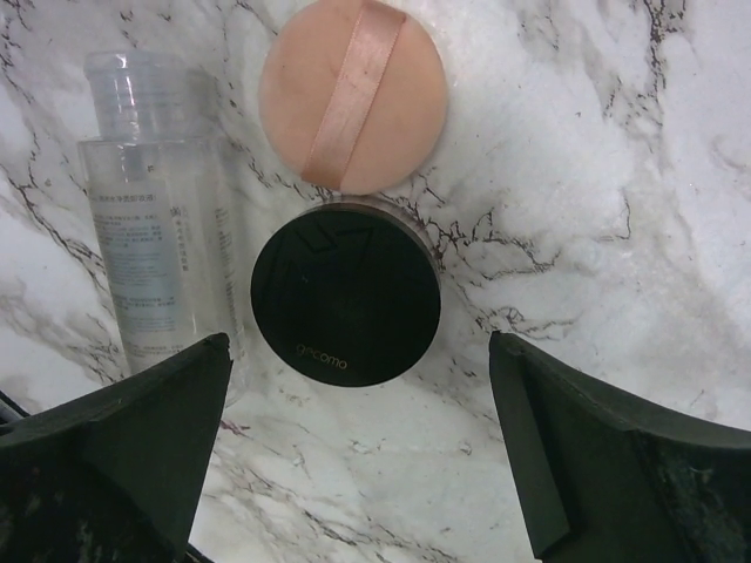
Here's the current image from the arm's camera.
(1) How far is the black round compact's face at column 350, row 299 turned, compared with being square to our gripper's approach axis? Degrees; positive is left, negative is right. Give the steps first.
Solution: Normal (right, down, forward): (-0.13, 0.32, -0.94)
Fingers: (0.00, -0.76, 0.65)
Result: 8
